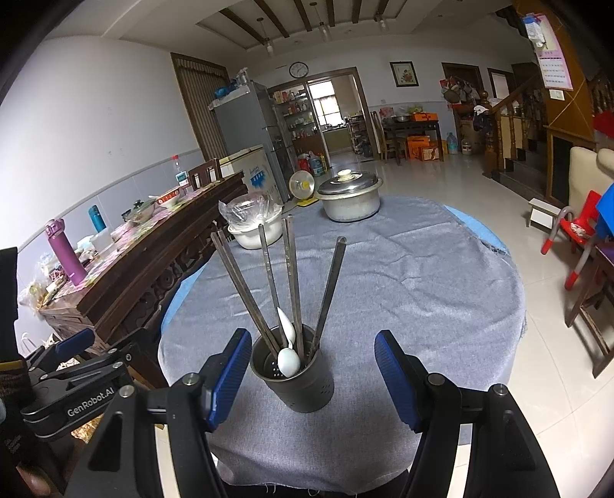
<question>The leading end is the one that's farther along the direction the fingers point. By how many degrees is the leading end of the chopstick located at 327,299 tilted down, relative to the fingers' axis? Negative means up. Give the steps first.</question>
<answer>Ends: lower 310,361; upper 343,236
Axis, upper to lower (right, down, forward): x=-0.12, y=0.82, z=0.56
Fingers: x=0.01, y=-0.17, z=0.99
Result: 66</answer>
